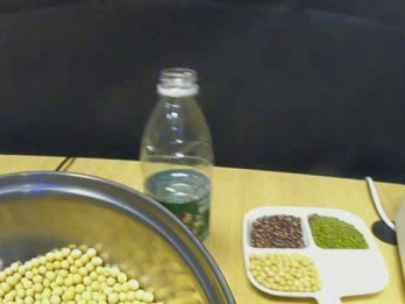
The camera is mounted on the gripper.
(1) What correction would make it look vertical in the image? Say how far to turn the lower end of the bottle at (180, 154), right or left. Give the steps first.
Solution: Ends: lower (193, 240); upper (171, 69)
Result: Turn it 7 deg left.
